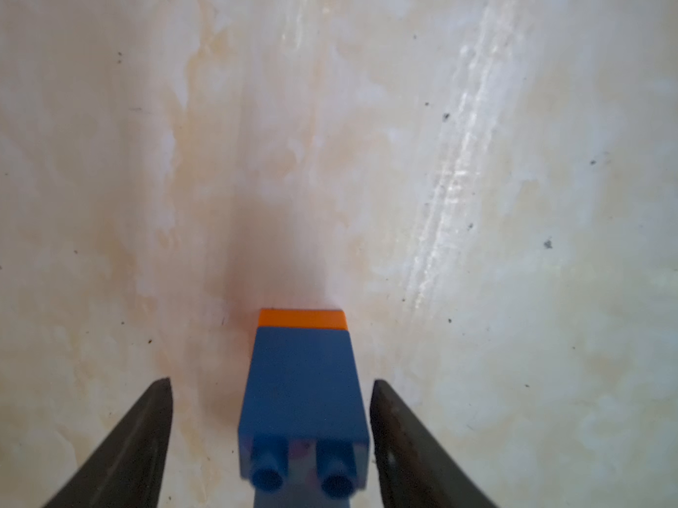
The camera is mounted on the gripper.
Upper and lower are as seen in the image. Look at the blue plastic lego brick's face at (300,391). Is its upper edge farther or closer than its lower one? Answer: Farther.
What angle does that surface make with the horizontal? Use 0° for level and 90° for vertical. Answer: 90 deg.
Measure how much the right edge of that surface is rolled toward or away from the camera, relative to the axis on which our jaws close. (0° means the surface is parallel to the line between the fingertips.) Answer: Toward the camera by 1 deg.
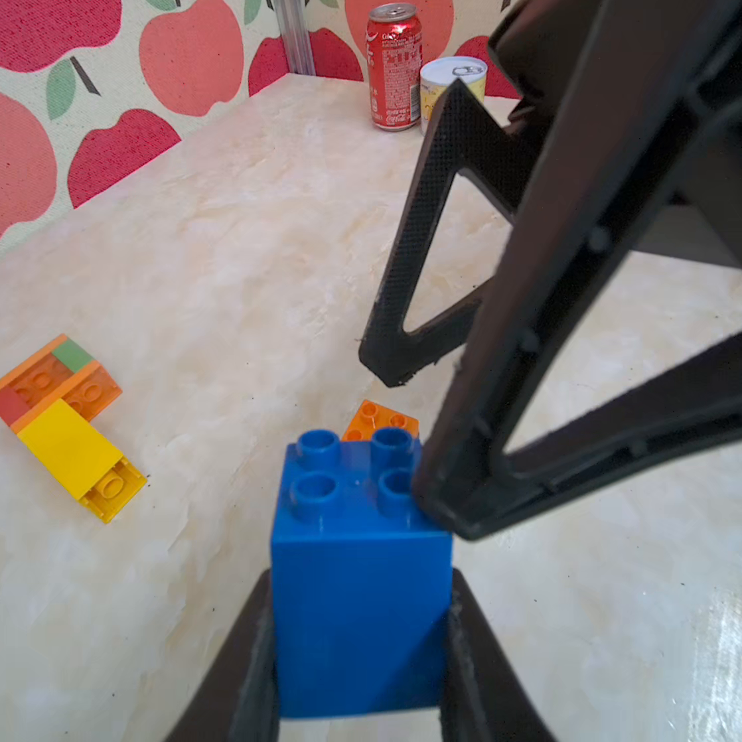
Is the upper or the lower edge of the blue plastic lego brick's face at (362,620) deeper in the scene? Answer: The lower edge.
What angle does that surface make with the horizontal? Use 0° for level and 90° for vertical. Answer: 55 deg.
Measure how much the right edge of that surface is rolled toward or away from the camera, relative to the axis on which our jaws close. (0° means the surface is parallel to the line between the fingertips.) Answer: Away from the camera by 4 deg.
